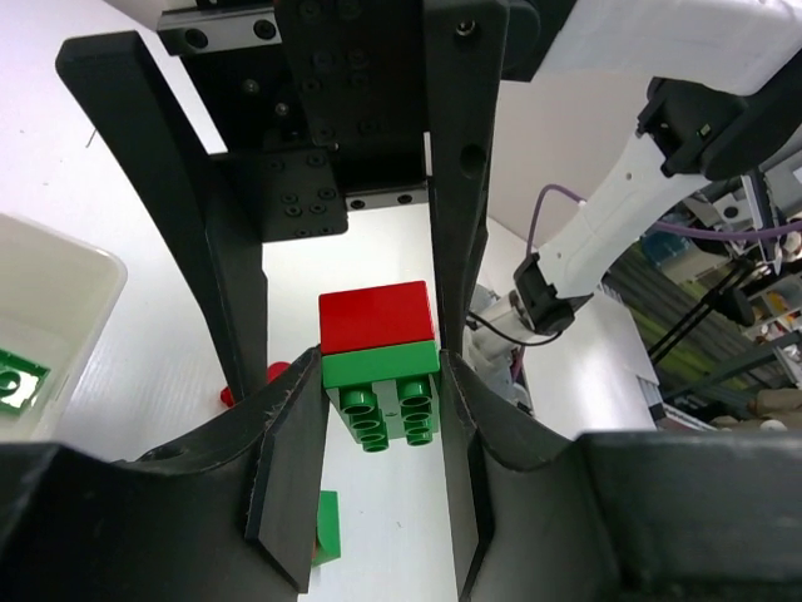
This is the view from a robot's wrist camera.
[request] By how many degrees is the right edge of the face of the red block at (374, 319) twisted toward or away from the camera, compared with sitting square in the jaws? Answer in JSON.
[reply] {"direction": "toward", "degrees": 3}
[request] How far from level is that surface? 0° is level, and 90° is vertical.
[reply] 44 degrees
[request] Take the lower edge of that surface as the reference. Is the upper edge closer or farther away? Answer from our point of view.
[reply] farther away
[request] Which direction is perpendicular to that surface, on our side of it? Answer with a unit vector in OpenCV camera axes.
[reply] (-0.07, -0.50, -0.86)
